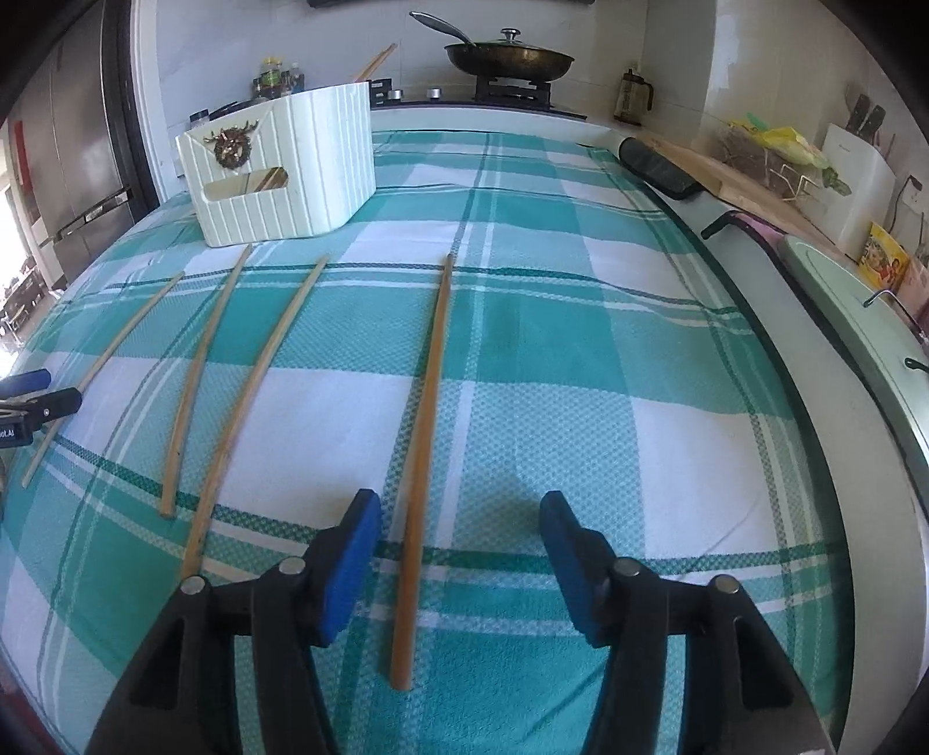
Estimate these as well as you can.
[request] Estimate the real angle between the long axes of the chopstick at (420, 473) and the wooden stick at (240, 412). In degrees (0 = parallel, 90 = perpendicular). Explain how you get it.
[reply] Ends: upper (449, 253); lower (399, 690)
Axis, lower to upper (right, down, forward): [0.04, -0.74, 0.67]
Other ends: upper (326, 255); lower (185, 581)
Other axis, lower to upper: [0.04, -0.75, 0.66]
Result: 0°.
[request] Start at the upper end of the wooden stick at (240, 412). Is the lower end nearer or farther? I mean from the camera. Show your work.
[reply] Ends: lower (185, 581); upper (326, 255)
Axis, upper to lower (right, down, forward): [-0.04, 0.75, -0.66]
Result: Nearer.
